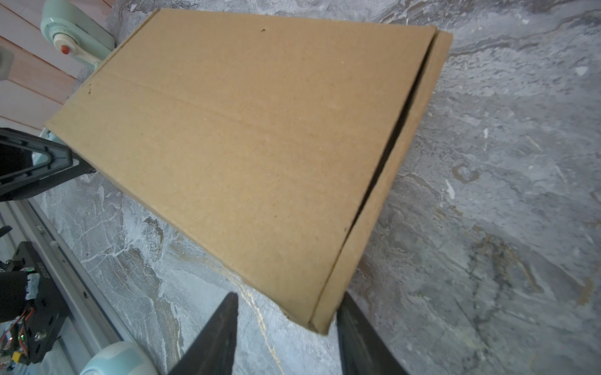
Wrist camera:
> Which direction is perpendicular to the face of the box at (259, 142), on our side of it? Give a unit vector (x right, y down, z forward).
(-0.19, -0.38, -0.90)
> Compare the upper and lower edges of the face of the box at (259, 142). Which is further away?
The upper edge.
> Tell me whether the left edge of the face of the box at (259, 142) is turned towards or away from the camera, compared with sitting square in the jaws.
Away from the camera.
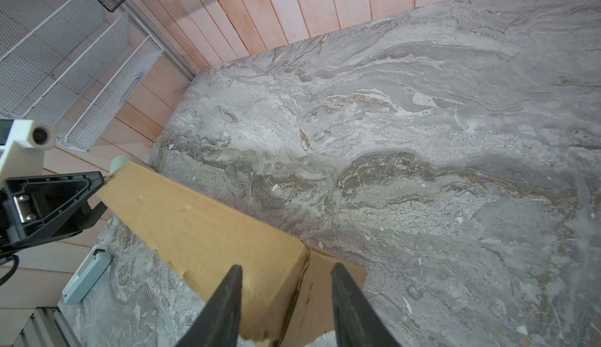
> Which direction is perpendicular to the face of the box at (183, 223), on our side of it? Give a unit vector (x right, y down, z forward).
(-0.26, -0.71, -0.65)
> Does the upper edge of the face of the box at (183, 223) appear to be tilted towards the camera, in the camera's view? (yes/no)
No.
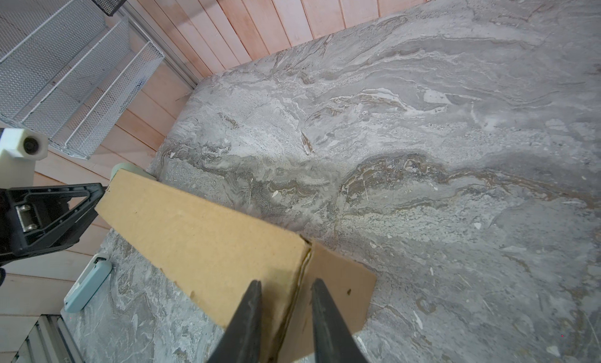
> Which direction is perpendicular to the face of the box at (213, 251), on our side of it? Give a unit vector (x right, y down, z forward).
(-0.47, -0.40, -0.79)
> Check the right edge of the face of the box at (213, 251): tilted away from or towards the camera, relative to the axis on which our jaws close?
Towards the camera.
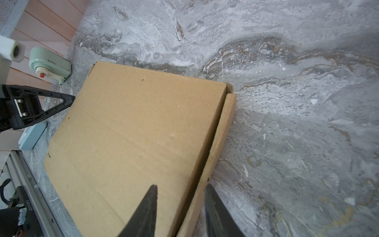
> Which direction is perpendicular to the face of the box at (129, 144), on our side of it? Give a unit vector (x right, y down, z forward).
(-0.35, -0.32, -0.88)
